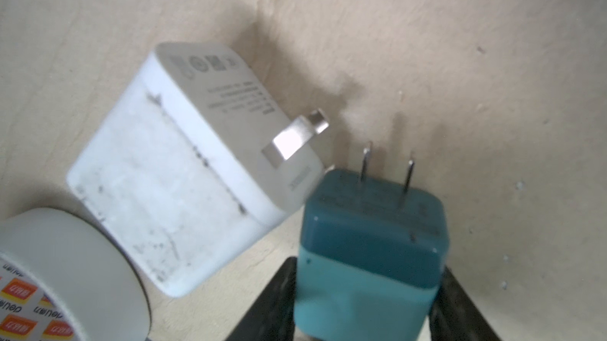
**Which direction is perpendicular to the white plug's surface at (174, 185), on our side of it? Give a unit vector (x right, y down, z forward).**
(-0.40, 0.39, -0.83)

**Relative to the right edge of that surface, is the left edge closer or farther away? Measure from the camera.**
farther away

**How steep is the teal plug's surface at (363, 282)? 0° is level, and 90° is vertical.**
4 deg

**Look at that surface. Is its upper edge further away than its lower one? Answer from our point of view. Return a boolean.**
false

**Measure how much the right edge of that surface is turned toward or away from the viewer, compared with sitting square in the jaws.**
8 deg toward

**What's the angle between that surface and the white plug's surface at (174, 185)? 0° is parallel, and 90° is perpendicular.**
4 deg

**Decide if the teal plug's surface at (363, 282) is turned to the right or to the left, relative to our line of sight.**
left

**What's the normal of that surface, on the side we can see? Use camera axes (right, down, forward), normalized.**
(-0.34, 0.38, -0.86)

